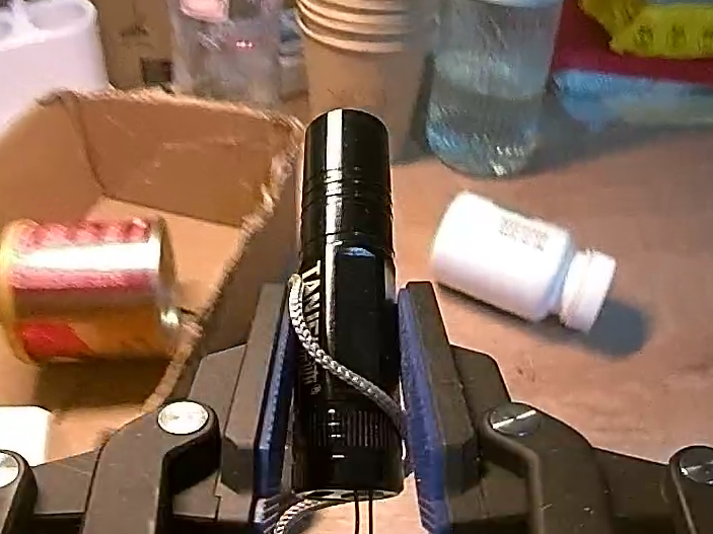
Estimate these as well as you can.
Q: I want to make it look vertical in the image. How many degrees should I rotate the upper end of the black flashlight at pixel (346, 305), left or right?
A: turn it right by 1°
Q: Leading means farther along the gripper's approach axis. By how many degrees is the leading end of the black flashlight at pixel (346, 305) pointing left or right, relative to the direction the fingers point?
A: left by 1°
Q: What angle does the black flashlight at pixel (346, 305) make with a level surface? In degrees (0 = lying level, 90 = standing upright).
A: 14°
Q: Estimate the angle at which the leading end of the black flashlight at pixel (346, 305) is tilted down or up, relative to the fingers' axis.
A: up by 35°
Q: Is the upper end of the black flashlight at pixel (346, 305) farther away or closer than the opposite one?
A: farther away
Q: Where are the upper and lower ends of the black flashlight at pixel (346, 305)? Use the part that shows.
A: (343, 109) and (349, 499)
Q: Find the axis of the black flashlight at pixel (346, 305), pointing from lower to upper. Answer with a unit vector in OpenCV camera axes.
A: x=-0.02, y=-0.89, z=0.46
